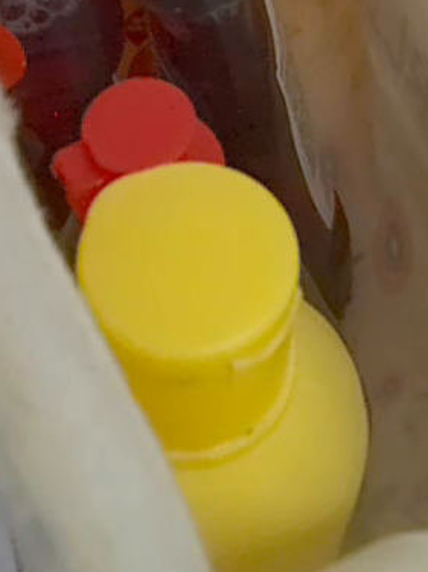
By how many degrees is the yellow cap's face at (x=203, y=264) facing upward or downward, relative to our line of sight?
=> 24 deg up
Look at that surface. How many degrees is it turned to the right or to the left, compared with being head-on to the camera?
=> 5 deg left
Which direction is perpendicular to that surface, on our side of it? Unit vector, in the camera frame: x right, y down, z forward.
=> (-0.07, -0.39, -0.92)
